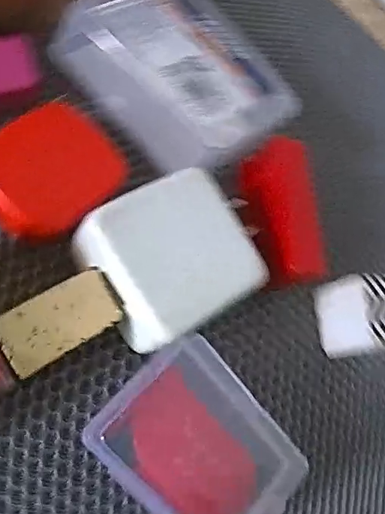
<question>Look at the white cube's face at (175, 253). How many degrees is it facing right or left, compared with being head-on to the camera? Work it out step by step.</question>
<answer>Normal (right, down, forward): [0.42, -0.27, -0.86]
Result: Right by 24 degrees.</answer>
